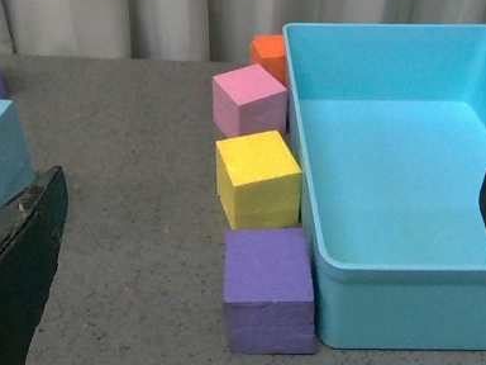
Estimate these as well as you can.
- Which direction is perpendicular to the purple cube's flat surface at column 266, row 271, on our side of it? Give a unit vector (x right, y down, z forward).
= [-0.04, -0.72, -0.69]
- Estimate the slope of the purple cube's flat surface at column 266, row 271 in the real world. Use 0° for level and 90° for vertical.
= 3 deg.
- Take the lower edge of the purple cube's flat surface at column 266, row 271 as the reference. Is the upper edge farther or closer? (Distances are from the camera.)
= Farther.
